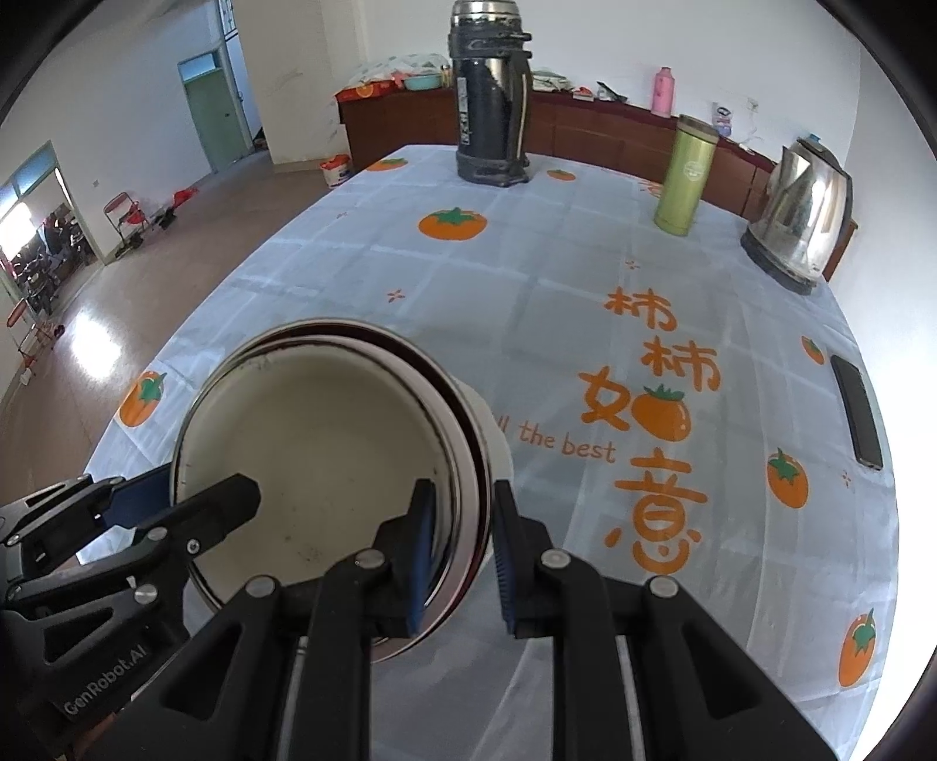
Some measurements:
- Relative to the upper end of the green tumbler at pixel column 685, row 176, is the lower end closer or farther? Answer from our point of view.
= Farther
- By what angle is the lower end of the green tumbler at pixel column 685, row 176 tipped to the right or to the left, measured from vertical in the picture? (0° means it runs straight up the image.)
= Left by 16°
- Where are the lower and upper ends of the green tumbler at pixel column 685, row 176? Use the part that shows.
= column 668, row 232 and column 700, row 120
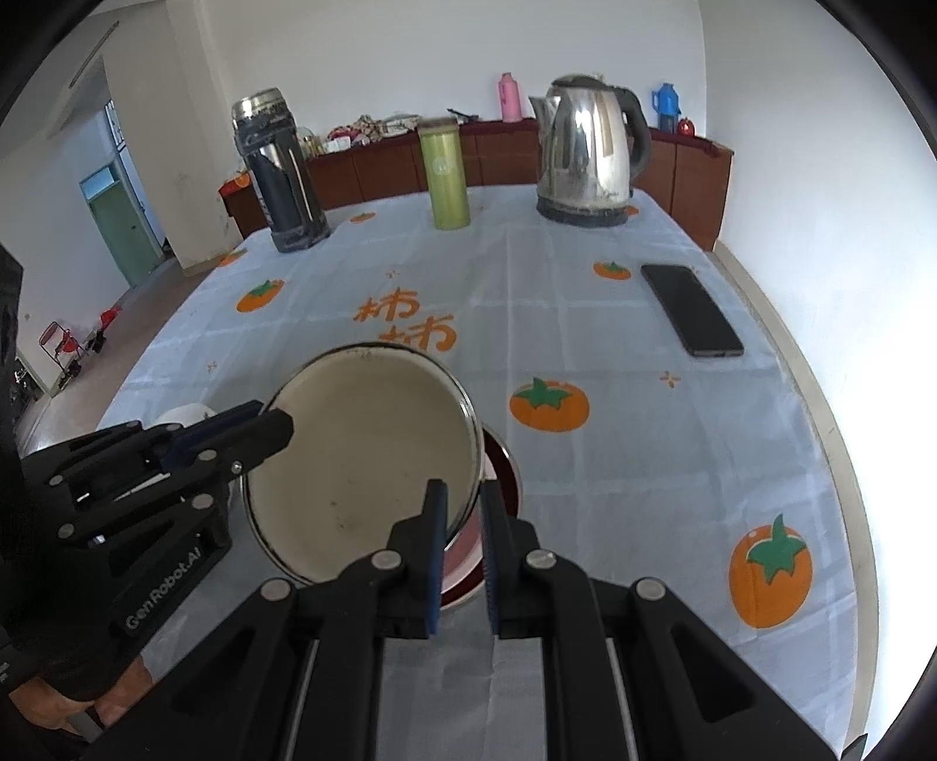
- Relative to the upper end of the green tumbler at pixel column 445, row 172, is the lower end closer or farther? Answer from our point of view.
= Farther
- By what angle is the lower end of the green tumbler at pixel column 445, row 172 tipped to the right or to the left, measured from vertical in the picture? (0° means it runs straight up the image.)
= Right by 8°
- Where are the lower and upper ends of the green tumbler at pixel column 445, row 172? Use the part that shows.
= column 453, row 229 and column 436, row 117
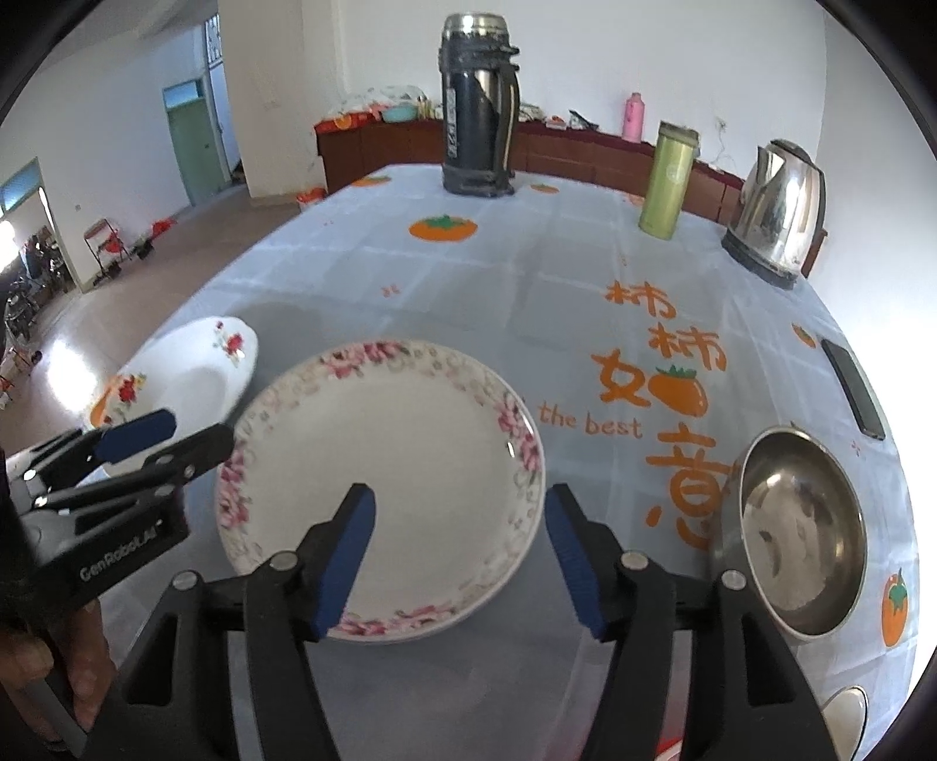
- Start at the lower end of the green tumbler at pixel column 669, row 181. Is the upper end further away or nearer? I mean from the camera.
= Nearer
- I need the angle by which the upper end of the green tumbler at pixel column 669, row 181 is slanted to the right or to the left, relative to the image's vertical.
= Right by 14°
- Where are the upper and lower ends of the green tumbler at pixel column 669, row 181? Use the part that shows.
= column 681, row 125 and column 654, row 237
